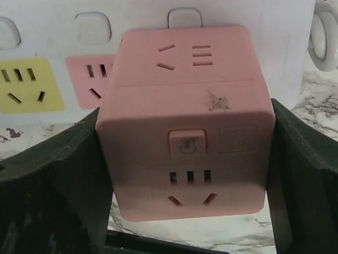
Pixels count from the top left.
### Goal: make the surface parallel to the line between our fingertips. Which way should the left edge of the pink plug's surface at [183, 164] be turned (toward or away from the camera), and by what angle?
Turn it away from the camera by 5 degrees.

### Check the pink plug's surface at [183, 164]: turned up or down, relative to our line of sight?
Down.

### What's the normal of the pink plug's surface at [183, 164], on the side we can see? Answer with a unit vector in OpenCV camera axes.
x=-0.02, y=0.67, z=-0.75

